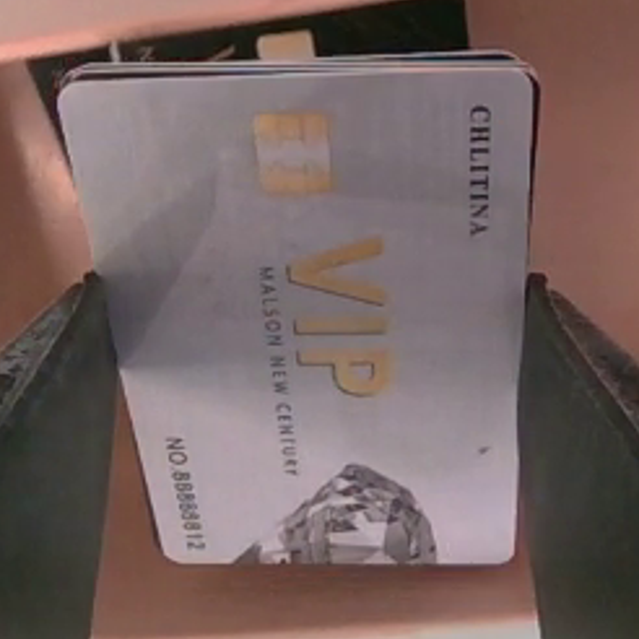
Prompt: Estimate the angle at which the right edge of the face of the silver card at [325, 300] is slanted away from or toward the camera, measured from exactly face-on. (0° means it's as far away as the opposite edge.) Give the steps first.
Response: Normal (right, down, forward): (-0.03, 0.58, -0.81)
Result: Toward by 2 deg

